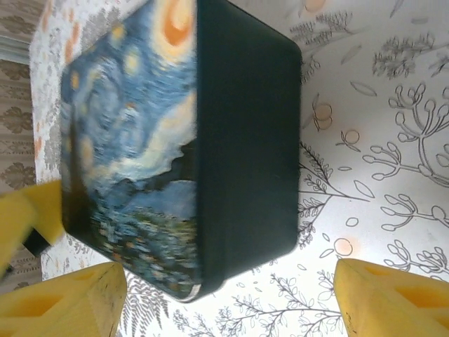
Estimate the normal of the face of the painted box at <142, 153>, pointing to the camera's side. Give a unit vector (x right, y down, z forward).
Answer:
(-0.70, 0.03, -0.72)
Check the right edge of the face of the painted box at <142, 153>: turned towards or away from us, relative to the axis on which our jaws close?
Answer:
towards
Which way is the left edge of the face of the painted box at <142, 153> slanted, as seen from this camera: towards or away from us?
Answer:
away
